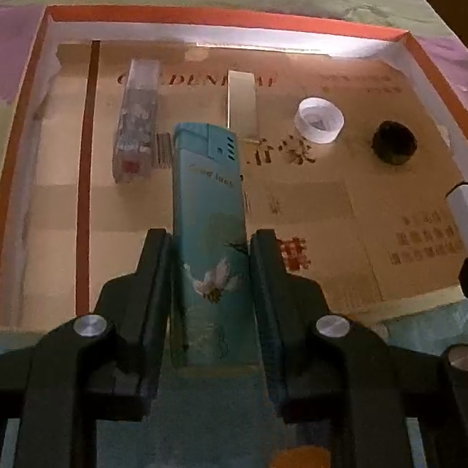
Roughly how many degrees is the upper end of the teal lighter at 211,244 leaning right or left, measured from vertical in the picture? 3° left
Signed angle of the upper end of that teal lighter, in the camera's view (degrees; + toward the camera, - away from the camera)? -26
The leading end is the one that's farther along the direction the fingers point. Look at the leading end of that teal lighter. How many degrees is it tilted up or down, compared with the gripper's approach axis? 35° up
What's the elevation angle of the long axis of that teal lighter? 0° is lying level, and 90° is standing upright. 5°
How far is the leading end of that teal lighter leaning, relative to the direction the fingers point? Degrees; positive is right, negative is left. -3
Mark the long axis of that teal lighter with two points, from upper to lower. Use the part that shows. 204,122 and 217,366
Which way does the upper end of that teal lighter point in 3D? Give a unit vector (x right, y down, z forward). x=-0.07, y=-0.90, z=0.43
